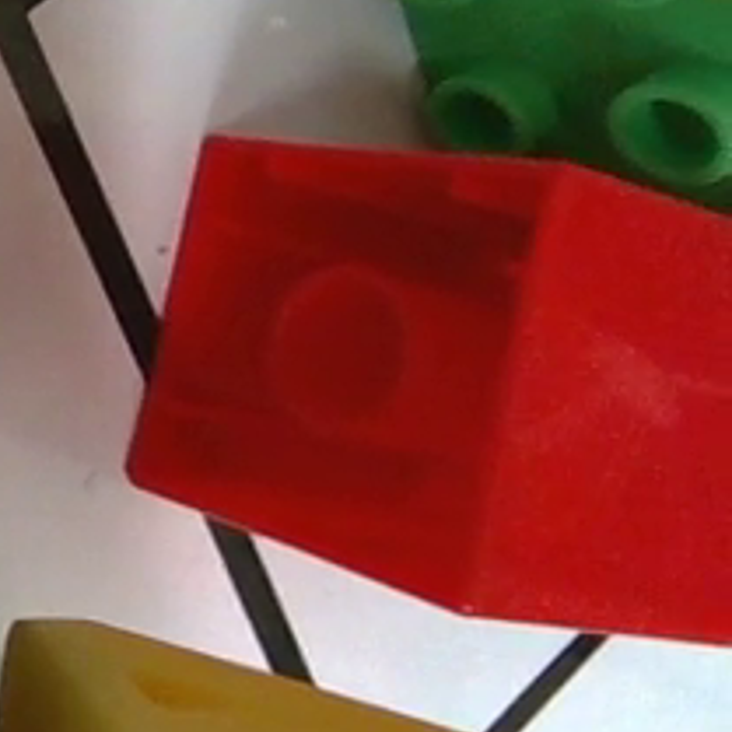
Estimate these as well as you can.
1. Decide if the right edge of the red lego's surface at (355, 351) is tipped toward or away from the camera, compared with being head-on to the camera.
Toward.
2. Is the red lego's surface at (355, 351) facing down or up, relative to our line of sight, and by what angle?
Up by 10 degrees.
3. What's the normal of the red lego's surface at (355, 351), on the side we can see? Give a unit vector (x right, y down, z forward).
(-0.59, -0.13, -0.80)
